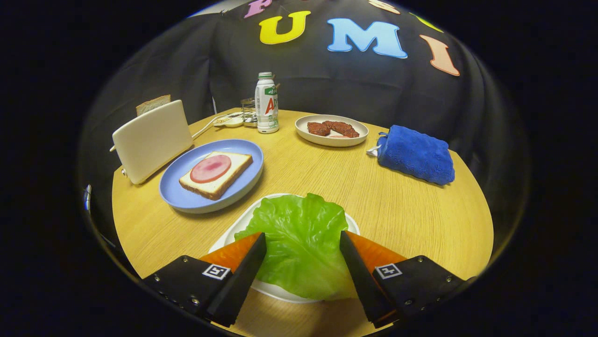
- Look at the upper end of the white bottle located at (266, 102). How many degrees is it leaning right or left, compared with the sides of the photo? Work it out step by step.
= Ends: upper (265, 72); lower (269, 133)
Result: Left by 3 degrees.
